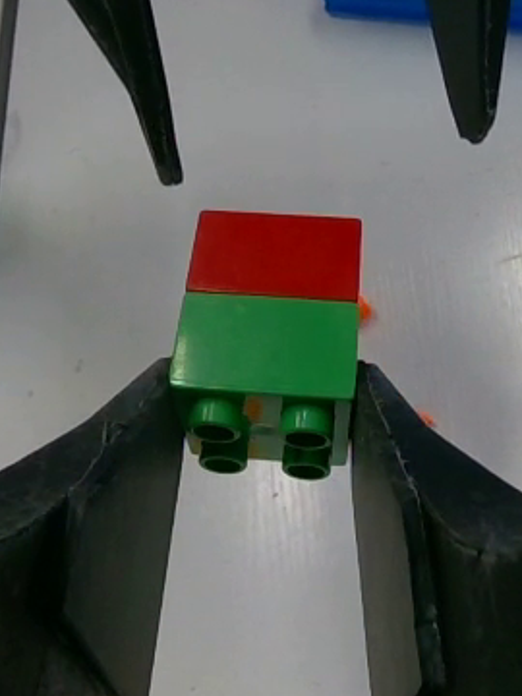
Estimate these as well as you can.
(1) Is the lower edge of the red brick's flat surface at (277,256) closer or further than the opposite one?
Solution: Closer
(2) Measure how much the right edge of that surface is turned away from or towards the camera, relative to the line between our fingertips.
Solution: 0°
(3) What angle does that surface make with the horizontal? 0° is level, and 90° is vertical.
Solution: 19°
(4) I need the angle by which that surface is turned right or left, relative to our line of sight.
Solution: 2° left
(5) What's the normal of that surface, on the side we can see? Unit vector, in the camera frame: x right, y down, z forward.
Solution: x=-0.05, y=-0.46, z=-0.88
